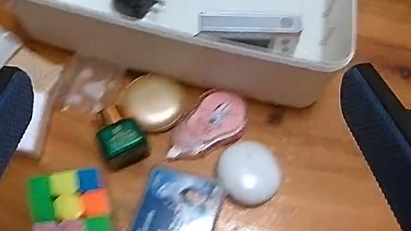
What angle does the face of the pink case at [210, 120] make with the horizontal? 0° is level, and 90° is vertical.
3 degrees

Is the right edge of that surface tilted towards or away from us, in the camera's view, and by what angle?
1 degree away

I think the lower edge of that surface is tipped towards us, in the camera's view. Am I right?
yes

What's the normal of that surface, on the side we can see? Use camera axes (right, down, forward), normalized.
(0.01, -0.36, -0.93)

